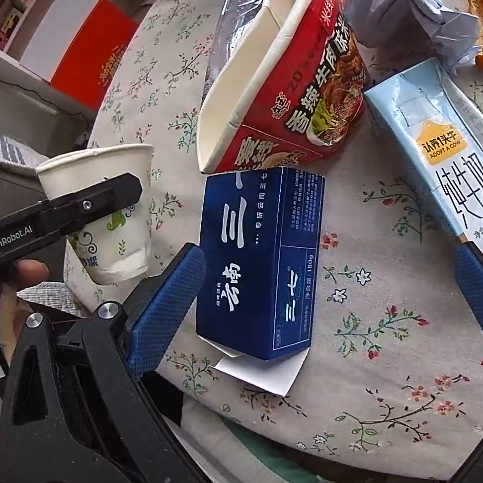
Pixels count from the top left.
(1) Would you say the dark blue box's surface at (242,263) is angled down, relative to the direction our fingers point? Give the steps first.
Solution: Normal (right, down, forward): [-0.58, -0.04, -0.81]
Fingers: [0.26, -0.49, 0.83]
Result: Nope
